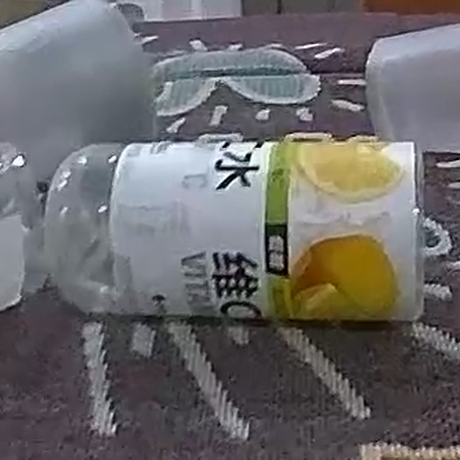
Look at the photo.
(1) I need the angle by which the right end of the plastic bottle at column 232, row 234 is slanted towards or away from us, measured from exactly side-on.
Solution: towards us by 11°
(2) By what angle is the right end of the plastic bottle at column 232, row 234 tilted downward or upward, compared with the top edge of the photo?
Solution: 0°
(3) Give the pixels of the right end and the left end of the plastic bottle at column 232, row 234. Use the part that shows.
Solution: column 422, row 236 and column 42, row 234
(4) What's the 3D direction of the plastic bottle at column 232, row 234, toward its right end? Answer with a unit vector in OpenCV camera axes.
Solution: x=0.98, y=0.00, z=-0.18
